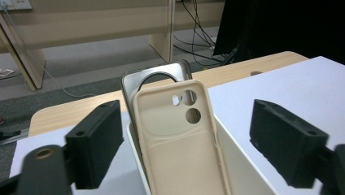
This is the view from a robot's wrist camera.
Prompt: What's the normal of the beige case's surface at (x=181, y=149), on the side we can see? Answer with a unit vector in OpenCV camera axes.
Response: x=0.24, y=-0.14, z=-0.96

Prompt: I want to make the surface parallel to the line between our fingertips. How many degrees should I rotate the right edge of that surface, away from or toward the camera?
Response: turn it 14° toward the camera

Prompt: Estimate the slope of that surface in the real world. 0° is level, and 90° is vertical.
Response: 43°

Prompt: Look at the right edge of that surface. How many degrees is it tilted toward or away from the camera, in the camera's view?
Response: 17° away

